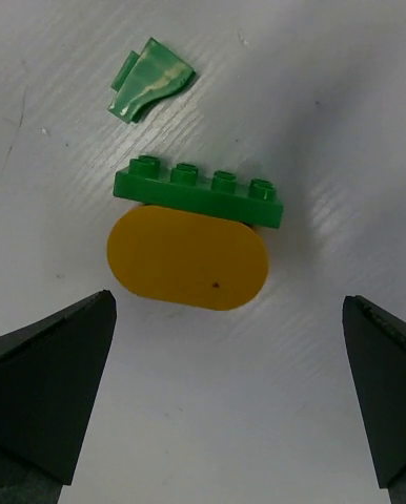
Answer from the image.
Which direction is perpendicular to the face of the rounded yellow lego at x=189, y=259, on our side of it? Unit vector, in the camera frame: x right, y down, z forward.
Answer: (-0.08, 0.33, -0.94)
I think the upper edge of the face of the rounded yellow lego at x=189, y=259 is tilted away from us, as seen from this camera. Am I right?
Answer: No
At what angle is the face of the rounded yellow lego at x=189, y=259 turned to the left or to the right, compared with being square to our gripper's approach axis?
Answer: To the right by 2 degrees
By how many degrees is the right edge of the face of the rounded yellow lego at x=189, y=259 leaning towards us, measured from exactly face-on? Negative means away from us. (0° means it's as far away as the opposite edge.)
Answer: 7
